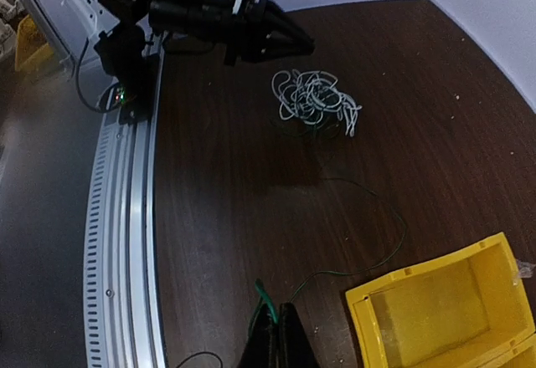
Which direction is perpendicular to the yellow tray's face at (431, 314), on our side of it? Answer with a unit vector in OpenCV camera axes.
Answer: [-0.14, -0.44, -0.89]
